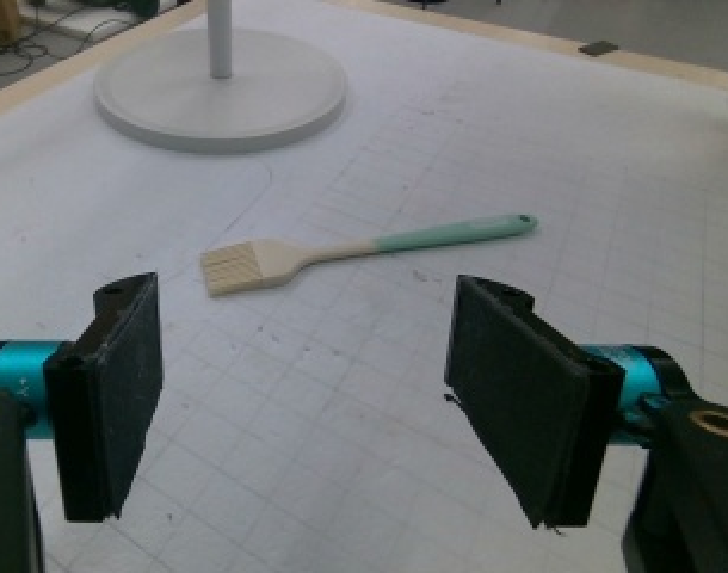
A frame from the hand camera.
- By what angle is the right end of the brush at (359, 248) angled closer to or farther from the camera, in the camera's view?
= farther by 25°
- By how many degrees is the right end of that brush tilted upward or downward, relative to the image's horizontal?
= up by 9°
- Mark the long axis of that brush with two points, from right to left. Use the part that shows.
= (536, 220) and (202, 272)
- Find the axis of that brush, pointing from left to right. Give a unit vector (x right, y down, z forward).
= [0.91, -0.16, 0.38]
